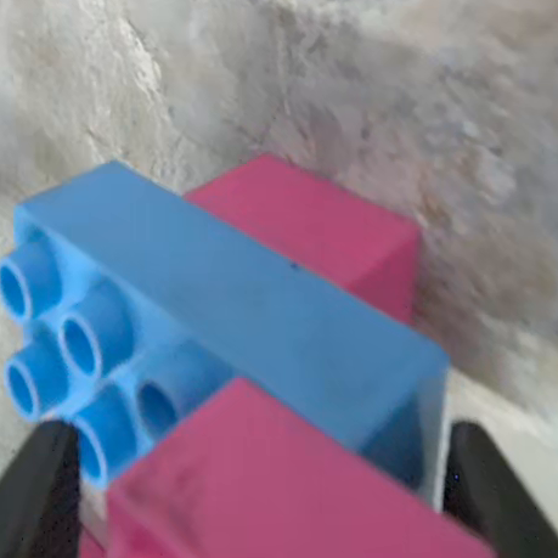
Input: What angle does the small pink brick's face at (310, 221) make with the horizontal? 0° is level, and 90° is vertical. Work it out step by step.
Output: Normal (right, down, forward): [-0.03, -0.78, -0.63]
Up: [-0.67, 0.41, -0.61]
Result: 85 degrees
